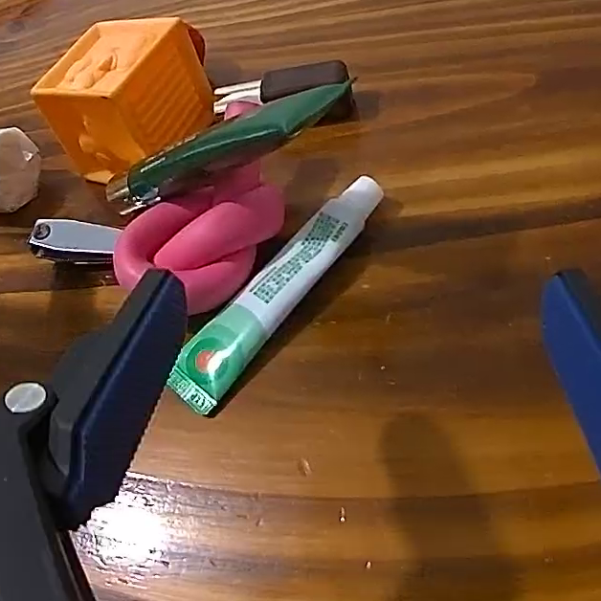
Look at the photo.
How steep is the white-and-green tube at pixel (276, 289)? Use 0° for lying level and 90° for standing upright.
4°
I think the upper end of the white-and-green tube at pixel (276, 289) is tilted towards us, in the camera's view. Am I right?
no
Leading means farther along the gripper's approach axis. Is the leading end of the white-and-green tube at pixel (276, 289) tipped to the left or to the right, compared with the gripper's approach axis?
right
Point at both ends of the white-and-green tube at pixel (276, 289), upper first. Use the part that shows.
(372, 178) and (179, 399)
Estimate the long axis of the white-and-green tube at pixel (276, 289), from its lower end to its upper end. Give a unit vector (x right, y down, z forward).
(0.63, -0.75, 0.18)
